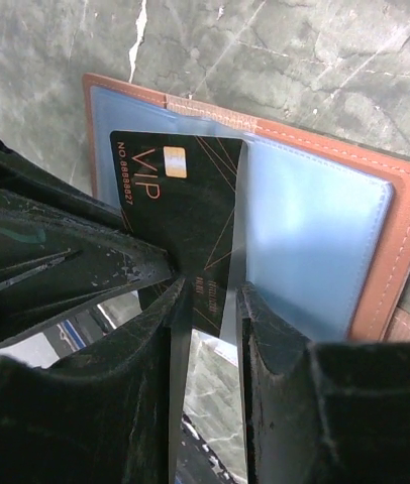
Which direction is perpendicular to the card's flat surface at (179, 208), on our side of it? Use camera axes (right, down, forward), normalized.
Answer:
[-0.39, 0.45, -0.80]
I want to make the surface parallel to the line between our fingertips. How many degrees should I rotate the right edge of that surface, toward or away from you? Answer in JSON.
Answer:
{"turn": "away", "degrees": 20}
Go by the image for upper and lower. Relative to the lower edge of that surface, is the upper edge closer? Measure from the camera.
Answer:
yes
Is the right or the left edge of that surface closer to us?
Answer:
right
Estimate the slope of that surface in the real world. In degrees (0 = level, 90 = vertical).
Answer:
23°
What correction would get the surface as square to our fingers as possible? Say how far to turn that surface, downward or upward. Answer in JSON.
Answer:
{"turn": "down", "degrees": 22}
